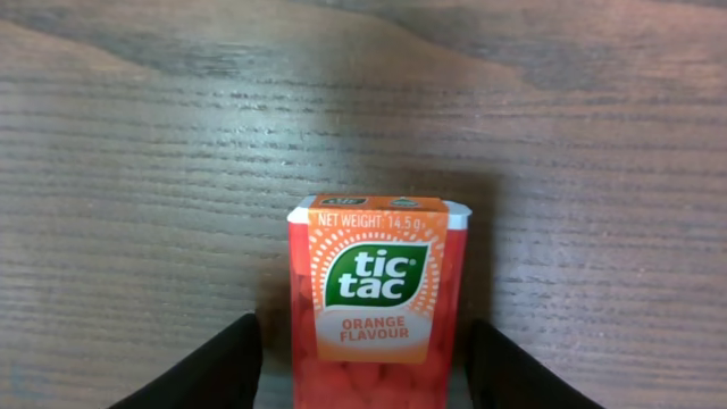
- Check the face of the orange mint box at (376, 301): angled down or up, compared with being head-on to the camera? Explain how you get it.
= Normal (right, down, forward): [0.00, 0.24, -0.97]
Result: down
